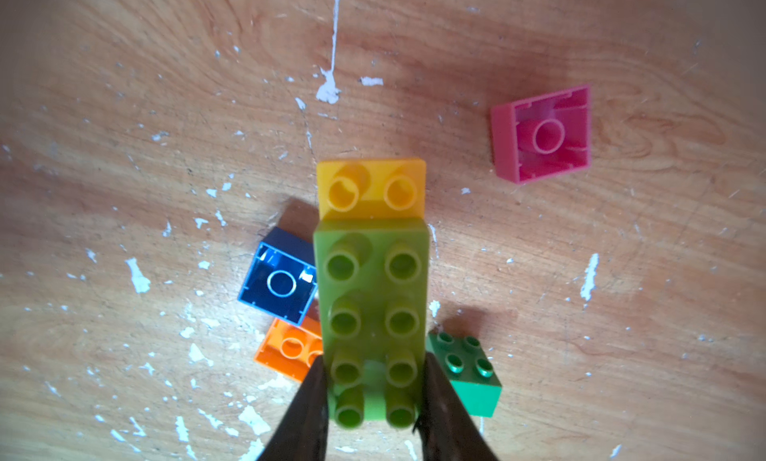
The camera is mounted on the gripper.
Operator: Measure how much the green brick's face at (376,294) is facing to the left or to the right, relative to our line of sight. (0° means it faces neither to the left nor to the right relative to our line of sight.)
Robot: 0°
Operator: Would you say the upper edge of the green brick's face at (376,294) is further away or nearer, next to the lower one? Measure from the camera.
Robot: nearer
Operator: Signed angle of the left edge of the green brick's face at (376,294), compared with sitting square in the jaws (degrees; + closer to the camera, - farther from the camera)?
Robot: 0
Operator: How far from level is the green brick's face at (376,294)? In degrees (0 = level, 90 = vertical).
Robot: 2°
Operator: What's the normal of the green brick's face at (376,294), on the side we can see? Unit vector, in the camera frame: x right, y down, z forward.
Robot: (0.02, 0.32, -0.95)
